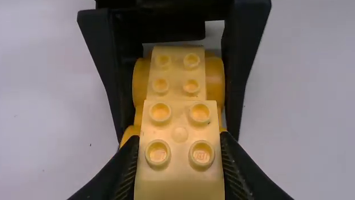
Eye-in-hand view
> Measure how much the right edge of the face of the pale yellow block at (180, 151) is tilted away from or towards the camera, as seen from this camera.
3° towards
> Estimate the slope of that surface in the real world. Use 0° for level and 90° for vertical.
2°
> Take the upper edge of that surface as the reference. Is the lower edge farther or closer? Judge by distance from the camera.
closer
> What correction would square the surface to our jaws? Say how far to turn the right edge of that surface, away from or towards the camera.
turn it 2° away from the camera
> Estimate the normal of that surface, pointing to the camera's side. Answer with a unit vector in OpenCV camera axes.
(-0.05, -0.46, -0.89)
